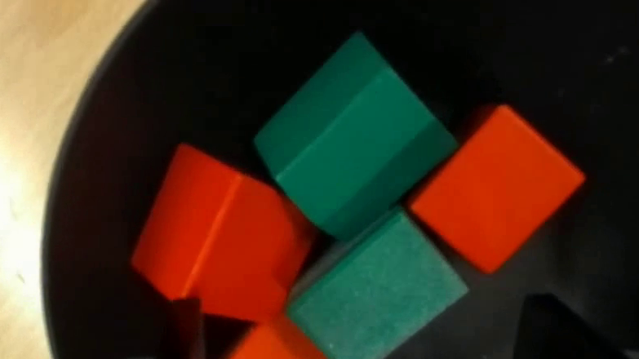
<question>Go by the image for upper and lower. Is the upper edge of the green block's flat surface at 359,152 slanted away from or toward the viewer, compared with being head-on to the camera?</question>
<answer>Toward</answer>
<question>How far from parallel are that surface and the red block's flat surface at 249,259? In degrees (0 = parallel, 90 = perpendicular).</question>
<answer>30°</answer>
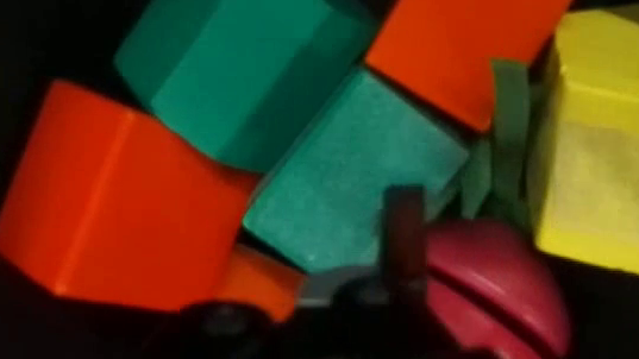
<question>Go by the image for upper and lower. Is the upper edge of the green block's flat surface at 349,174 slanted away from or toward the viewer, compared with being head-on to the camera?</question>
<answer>Toward</answer>
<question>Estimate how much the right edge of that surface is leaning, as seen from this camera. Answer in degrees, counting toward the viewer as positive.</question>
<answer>4</answer>
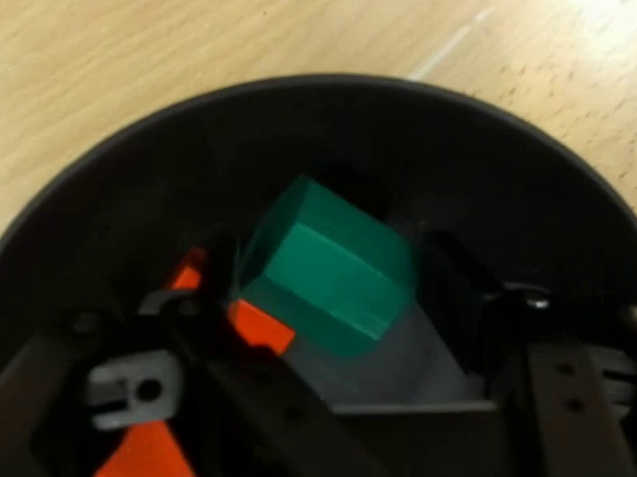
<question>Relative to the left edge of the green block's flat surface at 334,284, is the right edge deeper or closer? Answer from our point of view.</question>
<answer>Deeper</answer>
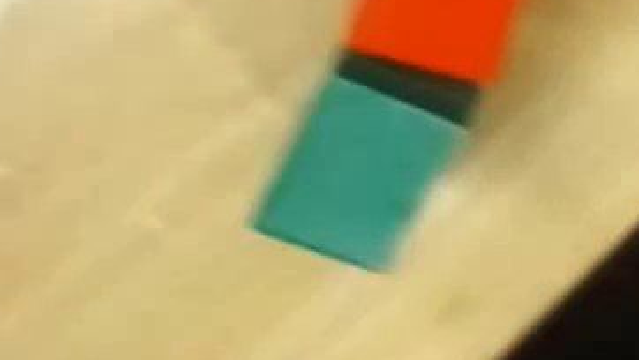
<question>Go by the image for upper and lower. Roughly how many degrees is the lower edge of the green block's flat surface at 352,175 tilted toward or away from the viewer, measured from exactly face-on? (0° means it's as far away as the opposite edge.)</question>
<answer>Away by 32°</answer>
